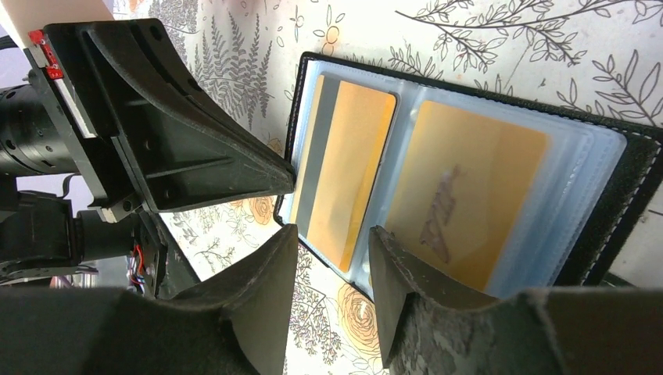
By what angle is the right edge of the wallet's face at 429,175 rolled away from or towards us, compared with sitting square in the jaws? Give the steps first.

Normal (right, down, forward): x=-0.73, y=0.02, z=-0.68
Line between the fingertips: x=1.00, y=-0.01, z=-0.02
Result: towards us by 46°

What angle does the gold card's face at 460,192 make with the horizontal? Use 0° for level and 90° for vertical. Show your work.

Normal (right, down, forward): x=-0.72, y=0.01, z=-0.69
Up: x=-0.72, y=0.03, z=-0.69
Result: 1°

